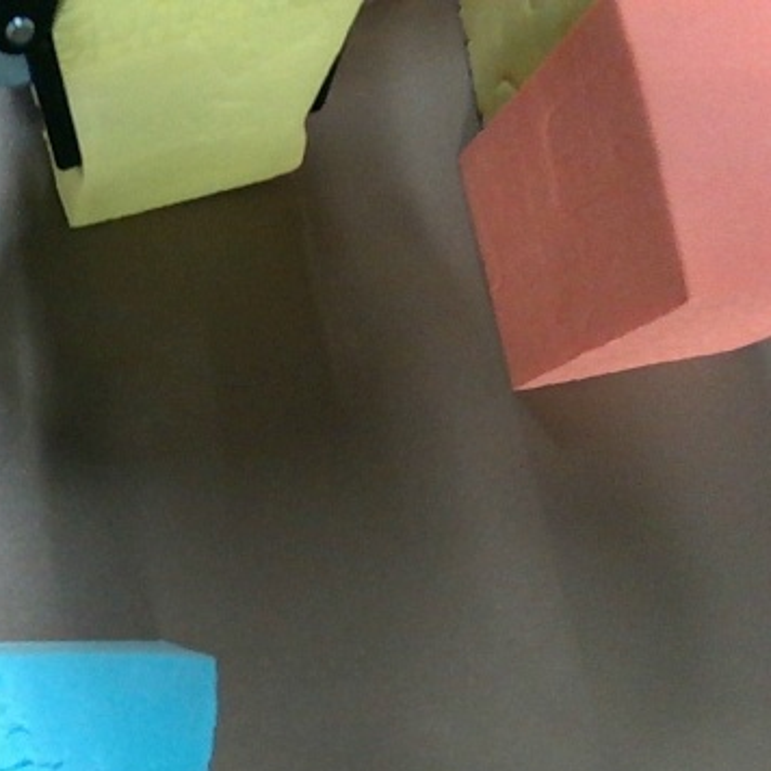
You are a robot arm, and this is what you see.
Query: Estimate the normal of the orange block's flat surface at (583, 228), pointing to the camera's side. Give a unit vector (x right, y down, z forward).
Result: (-0.90, 0.11, -0.42)
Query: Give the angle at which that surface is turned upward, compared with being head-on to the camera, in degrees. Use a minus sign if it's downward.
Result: -5
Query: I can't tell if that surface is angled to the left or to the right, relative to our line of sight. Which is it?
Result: To the left
